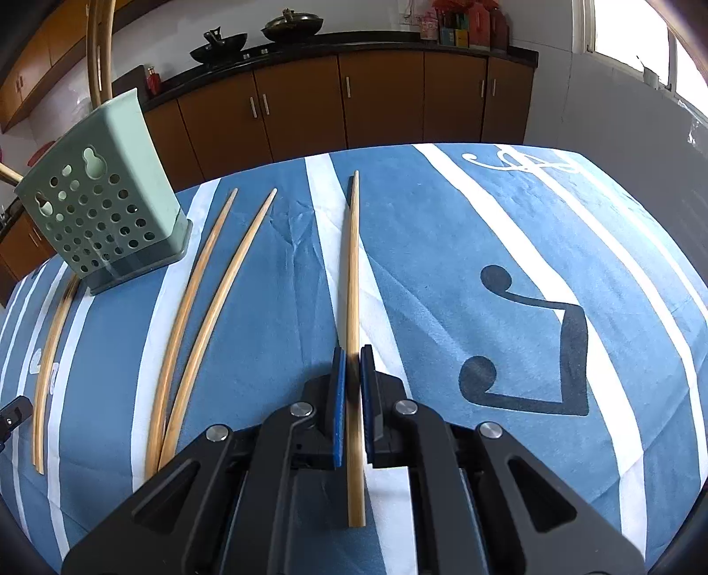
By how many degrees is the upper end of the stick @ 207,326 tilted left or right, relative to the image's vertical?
22° right
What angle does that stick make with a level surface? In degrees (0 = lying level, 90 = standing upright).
1°
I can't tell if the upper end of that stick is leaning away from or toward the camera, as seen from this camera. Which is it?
away
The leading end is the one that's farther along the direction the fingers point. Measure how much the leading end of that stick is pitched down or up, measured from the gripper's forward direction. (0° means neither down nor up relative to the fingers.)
37° up
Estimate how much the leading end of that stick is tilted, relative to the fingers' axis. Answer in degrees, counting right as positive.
7
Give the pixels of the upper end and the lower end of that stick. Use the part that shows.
276,189 and 165,470
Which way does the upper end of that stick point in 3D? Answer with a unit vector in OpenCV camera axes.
[0.10, -0.78, 0.62]
